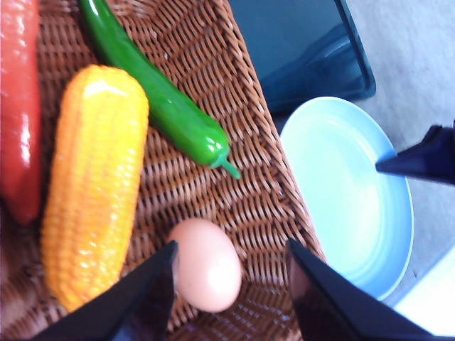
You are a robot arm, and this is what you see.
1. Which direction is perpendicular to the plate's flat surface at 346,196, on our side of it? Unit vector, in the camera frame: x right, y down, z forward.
(0.50, -0.23, -0.84)
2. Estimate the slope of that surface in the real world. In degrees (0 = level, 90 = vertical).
2 degrees
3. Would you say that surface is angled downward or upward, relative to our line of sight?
Upward
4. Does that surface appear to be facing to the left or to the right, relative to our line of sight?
To the right
